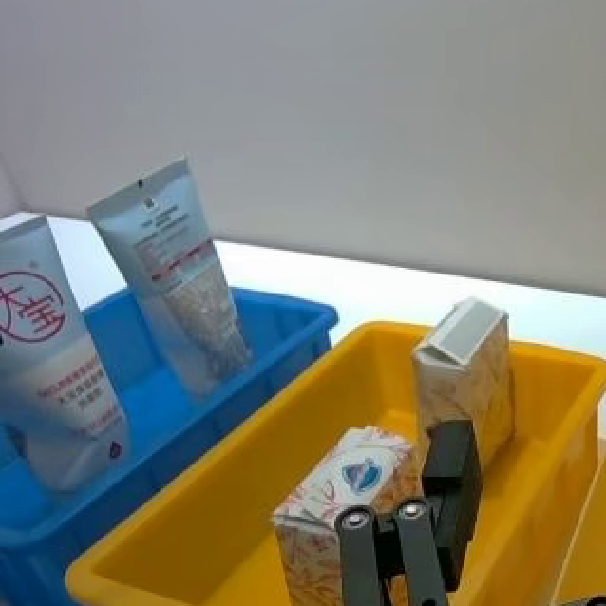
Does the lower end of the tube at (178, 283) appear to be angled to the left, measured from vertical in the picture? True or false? false
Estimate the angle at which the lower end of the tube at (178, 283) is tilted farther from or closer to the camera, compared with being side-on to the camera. 17 deg farther
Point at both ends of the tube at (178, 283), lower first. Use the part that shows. (222, 390) and (132, 168)
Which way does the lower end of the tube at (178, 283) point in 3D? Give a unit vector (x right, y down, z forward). (0.26, 0.90, 0.34)
